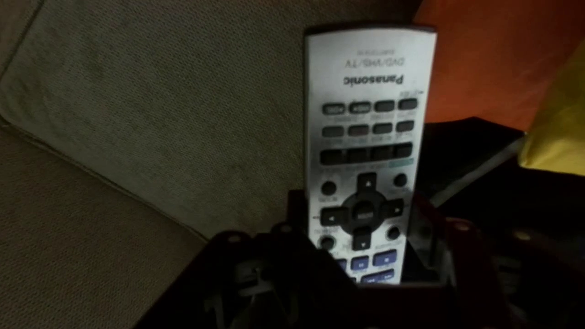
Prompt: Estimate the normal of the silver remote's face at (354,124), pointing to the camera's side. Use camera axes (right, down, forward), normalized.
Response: (0.15, 0.37, -0.91)

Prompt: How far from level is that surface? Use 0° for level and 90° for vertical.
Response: 10°

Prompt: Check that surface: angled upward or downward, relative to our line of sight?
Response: down

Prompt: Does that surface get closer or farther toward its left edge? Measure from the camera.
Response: closer

